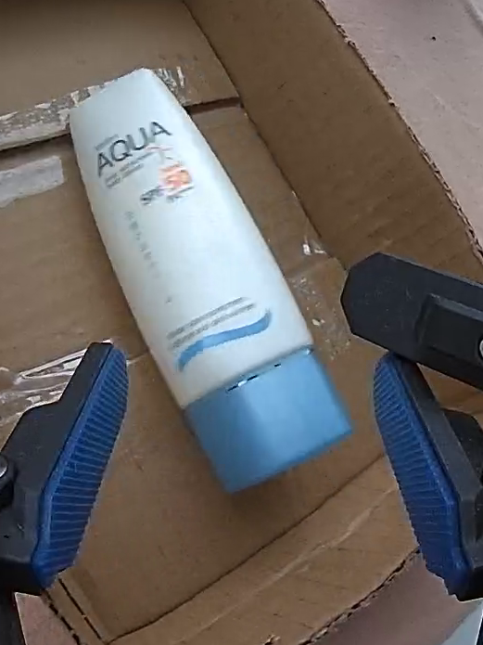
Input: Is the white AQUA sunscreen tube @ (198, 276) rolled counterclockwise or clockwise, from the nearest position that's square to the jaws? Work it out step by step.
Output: Ends: upper (107, 83); lower (296, 466)
Axis, lower to upper (right, down, forward): [-0.45, -0.87, 0.19]
Fingers: [0.00, -0.46, 0.89]
Result: CCW
